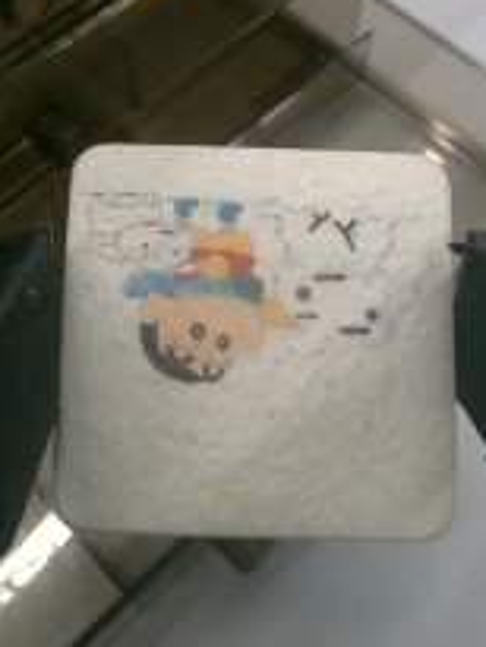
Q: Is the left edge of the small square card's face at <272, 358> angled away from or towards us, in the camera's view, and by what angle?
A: towards by 6°
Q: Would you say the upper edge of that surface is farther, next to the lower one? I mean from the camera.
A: yes
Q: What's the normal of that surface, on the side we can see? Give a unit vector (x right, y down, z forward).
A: x=0.06, y=-0.21, z=-0.98
